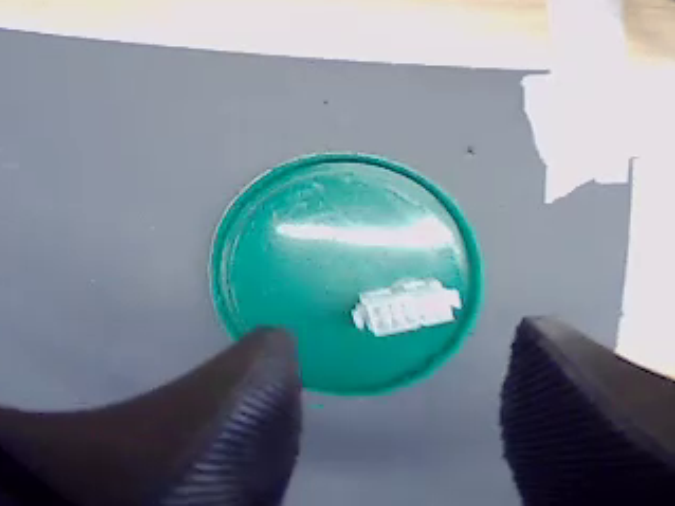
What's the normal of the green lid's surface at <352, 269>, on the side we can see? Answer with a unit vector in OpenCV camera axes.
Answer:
(-0.07, 0.08, -0.99)
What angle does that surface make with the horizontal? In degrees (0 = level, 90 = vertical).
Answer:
1°
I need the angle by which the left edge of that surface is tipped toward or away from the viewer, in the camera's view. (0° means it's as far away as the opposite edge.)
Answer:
2° away
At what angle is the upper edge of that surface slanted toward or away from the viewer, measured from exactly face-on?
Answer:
6° toward
